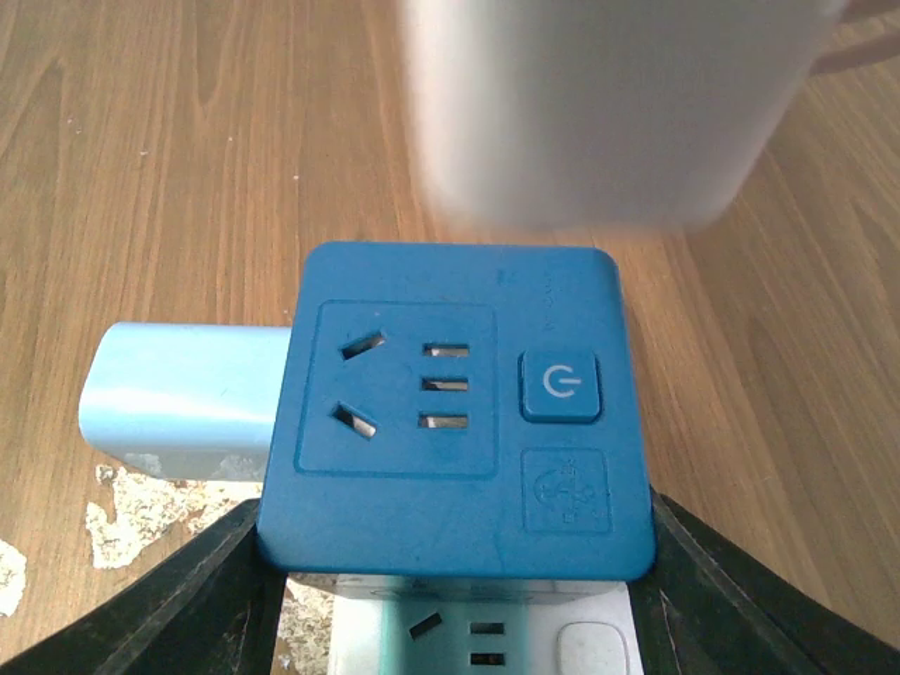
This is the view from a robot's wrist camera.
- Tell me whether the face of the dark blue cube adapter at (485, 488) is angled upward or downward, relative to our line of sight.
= upward
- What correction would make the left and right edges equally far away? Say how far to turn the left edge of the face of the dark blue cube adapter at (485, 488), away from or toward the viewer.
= turn it 5° away from the viewer
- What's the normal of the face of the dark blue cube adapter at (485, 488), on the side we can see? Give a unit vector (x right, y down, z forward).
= x=0.03, y=-0.44, z=-0.90
